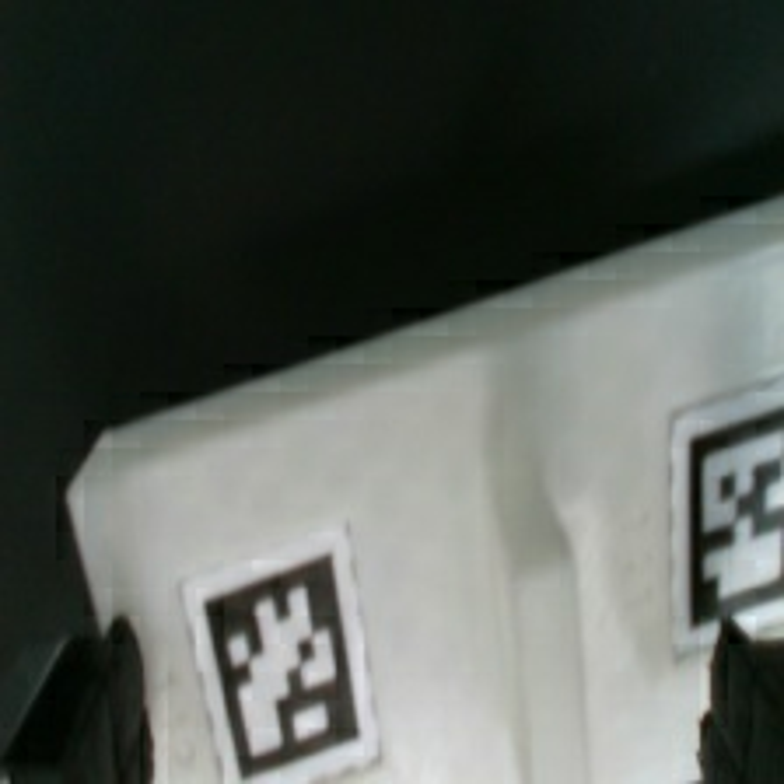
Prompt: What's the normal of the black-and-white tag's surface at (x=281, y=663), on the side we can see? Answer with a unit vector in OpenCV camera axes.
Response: x=0.06, y=0.34, z=-0.94

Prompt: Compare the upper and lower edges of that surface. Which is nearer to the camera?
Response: upper

